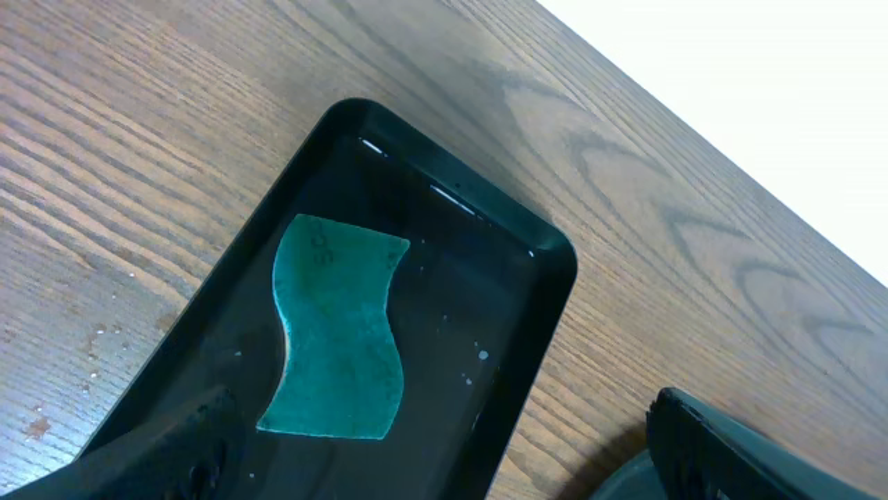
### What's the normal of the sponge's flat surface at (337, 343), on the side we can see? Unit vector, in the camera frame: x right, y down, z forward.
(0.34, -0.15, -0.93)

